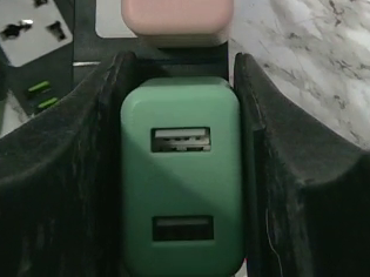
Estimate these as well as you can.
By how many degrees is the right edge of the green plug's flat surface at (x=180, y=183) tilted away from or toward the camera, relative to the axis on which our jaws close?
5° toward the camera

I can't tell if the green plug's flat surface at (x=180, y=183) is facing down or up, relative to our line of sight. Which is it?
down

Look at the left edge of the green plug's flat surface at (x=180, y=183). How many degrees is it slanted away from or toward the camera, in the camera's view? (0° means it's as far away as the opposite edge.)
8° away from the camera

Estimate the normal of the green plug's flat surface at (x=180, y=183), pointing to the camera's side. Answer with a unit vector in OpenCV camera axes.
[-0.13, 0.13, -0.98]

